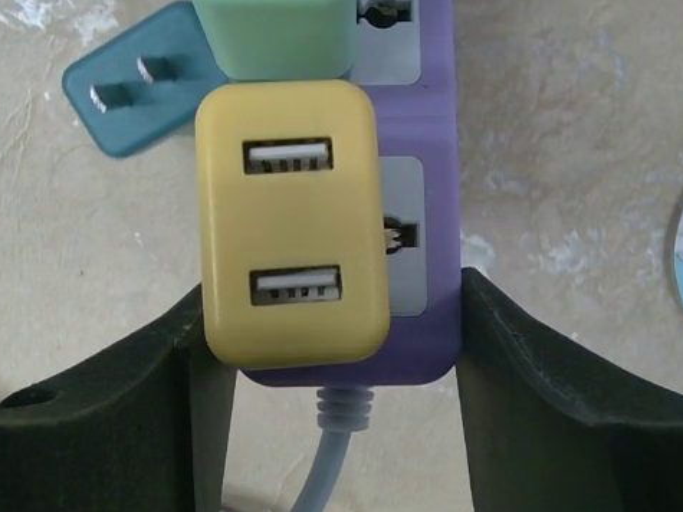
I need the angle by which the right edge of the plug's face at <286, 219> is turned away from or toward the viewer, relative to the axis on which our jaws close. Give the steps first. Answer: Normal (right, down, forward): (0.08, 0.01, -1.00)
Line between the fingertips: (1.00, 0.00, -0.02)
Result: away by 6°
